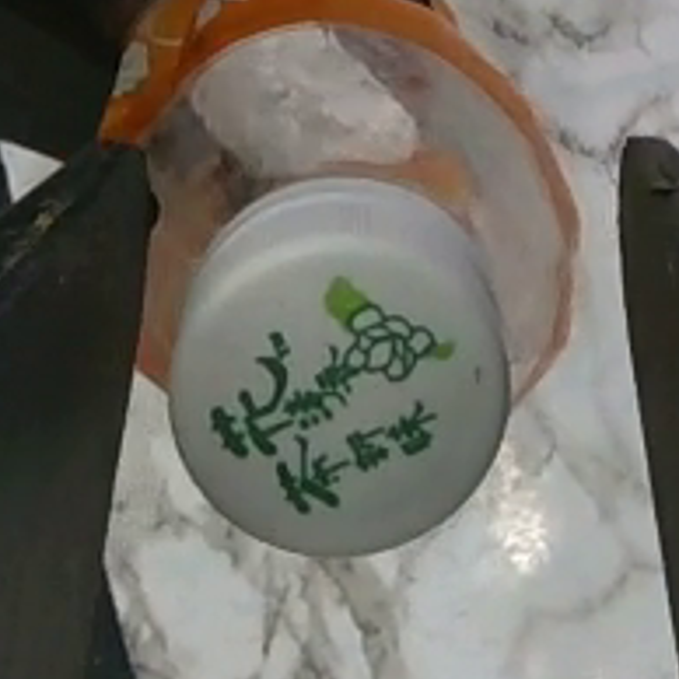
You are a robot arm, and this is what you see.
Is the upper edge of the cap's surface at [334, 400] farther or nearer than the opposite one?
Nearer.
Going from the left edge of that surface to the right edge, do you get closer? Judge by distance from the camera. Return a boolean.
True
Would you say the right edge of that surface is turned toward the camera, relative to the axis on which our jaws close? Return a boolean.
True
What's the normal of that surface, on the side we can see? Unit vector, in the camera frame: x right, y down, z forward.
x=-0.22, y=0.24, z=-0.94
